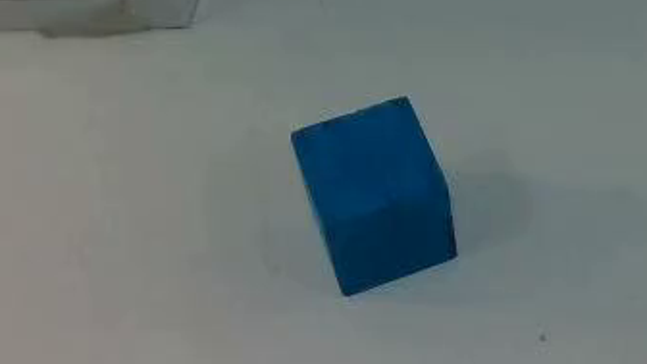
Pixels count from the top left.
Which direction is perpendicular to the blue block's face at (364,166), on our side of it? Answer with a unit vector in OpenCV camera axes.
[-0.17, -0.62, -0.77]
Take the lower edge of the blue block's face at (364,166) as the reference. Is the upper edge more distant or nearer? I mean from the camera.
more distant
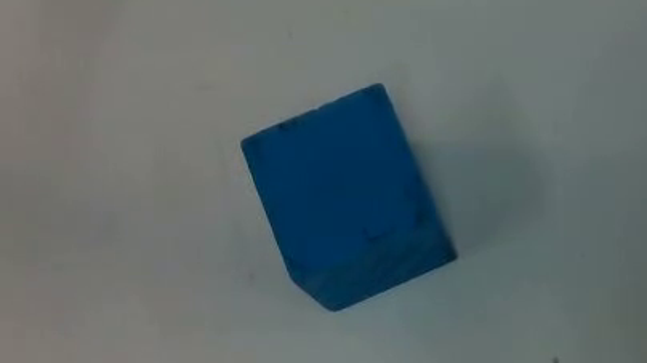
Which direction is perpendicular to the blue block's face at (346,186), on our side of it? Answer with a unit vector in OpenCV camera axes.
[-0.25, -0.34, -0.91]
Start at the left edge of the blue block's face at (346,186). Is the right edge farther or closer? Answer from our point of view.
closer
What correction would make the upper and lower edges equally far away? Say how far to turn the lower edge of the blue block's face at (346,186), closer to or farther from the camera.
turn it farther from the camera by 20 degrees
